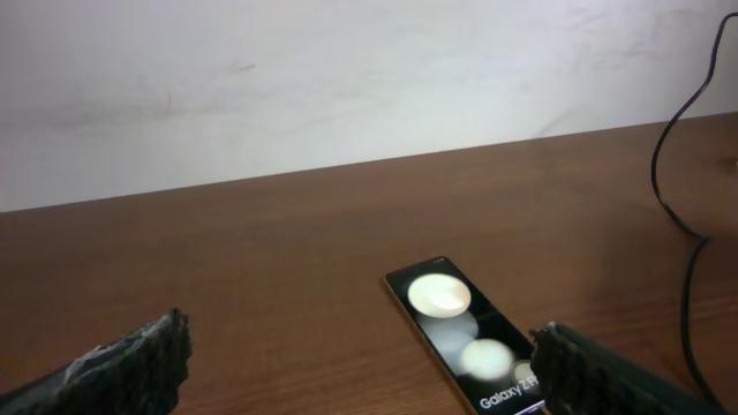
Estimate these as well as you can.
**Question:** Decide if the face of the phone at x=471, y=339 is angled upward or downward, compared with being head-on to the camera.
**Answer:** Up

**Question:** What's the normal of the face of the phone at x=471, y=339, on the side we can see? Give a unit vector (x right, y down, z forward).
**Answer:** [-0.06, -0.86, -0.51]

